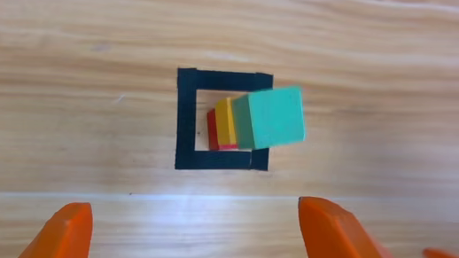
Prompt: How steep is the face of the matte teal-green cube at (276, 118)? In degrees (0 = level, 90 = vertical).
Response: 0°

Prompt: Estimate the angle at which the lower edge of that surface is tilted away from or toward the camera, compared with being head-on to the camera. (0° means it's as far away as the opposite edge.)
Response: 6° toward the camera

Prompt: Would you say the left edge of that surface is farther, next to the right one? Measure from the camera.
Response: no

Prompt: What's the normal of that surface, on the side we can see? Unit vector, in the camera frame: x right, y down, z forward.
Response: x=0.29, y=-0.08, z=-0.95

